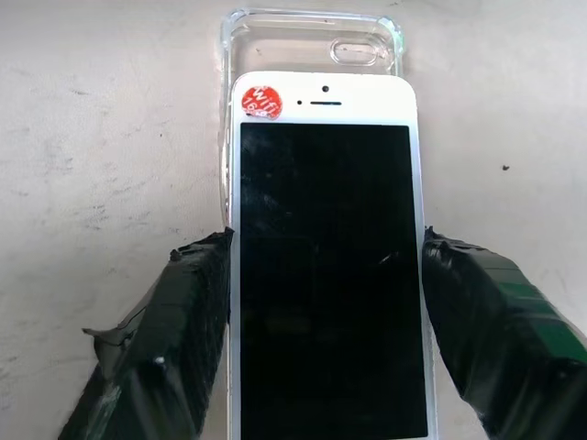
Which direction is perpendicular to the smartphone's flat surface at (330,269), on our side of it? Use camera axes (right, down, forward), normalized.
(0.10, -0.18, -0.98)

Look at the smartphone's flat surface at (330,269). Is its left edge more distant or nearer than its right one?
Nearer.

